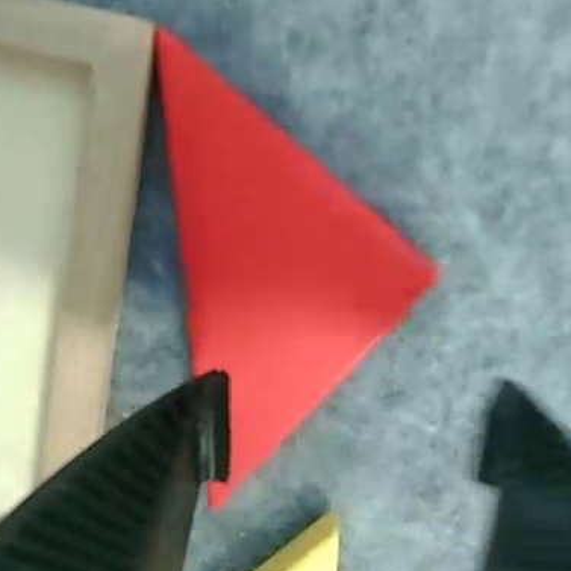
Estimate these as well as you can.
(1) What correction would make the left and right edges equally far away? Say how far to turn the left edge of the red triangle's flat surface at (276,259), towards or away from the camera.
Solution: Turn it 3° towards the camera
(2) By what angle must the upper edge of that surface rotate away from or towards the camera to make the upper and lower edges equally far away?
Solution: Turn it 15° away from the camera
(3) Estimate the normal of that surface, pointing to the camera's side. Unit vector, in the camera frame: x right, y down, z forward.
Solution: [-0.04, 0.30, -0.95]
